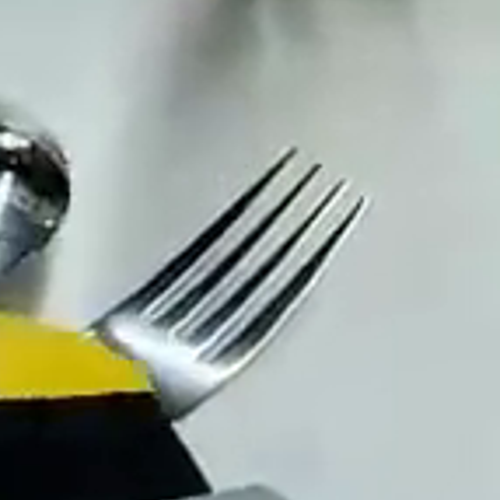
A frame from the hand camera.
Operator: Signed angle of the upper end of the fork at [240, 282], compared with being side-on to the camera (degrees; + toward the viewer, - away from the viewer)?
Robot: -41
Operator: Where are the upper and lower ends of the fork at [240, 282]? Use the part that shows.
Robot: [337, 172] and [136, 383]
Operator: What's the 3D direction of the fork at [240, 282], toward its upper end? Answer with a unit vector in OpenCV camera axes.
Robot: (0.52, -0.54, 0.66)
